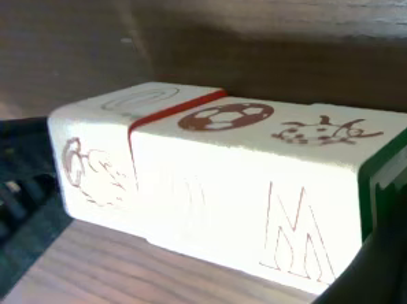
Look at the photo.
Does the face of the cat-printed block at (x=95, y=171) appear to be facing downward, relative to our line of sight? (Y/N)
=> Y
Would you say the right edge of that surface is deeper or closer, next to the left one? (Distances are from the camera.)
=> closer
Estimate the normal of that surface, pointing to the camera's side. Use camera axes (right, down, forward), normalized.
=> (-0.70, 0.36, -0.61)
